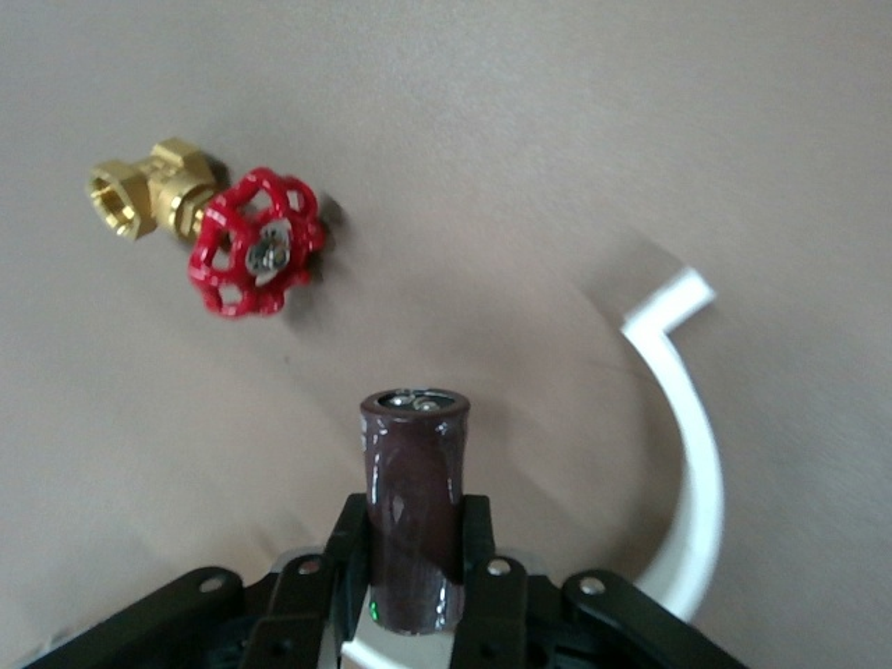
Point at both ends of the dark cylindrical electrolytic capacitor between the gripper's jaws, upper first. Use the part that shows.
(411, 389) and (418, 633)

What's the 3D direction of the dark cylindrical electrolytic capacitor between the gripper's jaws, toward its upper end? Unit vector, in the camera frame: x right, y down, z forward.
x=-0.02, y=-0.99, z=-0.13

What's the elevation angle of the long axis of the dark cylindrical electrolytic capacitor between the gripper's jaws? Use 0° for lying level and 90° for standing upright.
2°

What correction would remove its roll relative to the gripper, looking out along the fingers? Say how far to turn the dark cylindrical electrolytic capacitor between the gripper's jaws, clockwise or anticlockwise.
0°

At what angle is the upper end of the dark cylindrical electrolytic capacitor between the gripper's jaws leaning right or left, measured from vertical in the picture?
left by 2°

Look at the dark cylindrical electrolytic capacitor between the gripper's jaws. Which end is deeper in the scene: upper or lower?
lower

